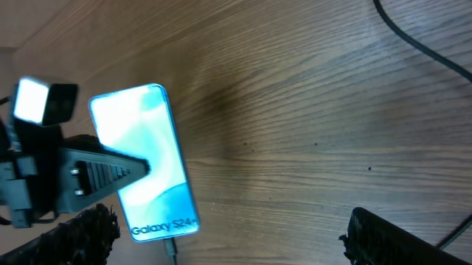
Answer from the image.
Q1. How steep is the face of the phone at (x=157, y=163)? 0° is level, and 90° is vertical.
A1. 31°

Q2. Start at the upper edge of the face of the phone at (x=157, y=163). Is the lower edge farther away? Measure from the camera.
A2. yes

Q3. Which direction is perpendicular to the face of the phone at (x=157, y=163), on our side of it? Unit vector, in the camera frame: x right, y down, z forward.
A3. x=0.00, y=0.14, z=-0.99

